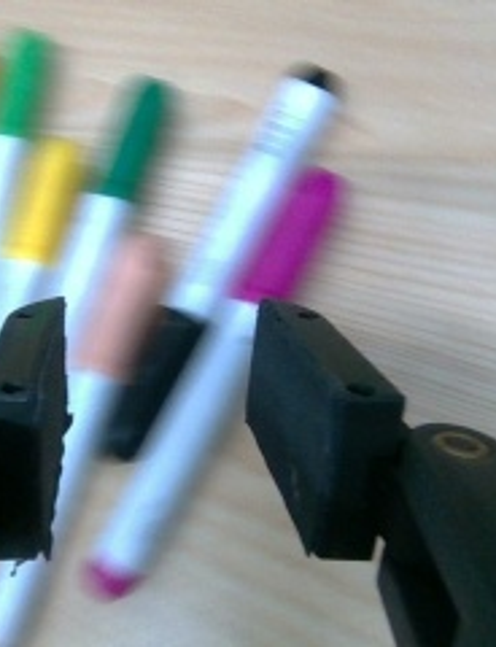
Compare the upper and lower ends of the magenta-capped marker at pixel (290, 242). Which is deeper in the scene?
The upper end.
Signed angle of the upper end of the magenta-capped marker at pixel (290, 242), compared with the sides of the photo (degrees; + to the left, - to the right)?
-28
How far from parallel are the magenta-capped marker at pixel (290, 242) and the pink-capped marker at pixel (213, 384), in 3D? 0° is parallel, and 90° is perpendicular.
3 degrees.
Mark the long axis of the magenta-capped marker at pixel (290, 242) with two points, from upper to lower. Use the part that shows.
(328, 171) and (254, 309)
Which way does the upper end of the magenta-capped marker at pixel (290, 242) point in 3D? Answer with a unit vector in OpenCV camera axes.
(0.45, -0.86, 0.23)
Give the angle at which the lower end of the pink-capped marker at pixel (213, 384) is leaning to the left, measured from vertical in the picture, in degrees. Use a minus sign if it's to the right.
27
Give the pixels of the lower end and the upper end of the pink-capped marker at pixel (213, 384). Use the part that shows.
(102, 598) and (323, 170)
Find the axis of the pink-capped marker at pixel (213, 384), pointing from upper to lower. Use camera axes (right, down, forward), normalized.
(-0.44, 0.88, -0.18)
